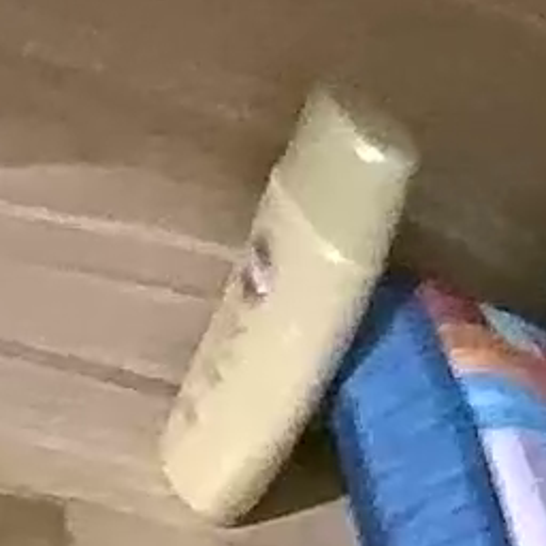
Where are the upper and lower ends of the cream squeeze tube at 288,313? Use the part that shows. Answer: 373,107 and 188,513
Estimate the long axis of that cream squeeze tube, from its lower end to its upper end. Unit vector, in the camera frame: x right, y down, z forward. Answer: x=0.40, y=-0.81, z=-0.43
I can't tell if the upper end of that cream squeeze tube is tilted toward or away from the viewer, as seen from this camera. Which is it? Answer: Toward
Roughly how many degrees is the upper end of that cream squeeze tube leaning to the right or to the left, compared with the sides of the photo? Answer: Right by 24°
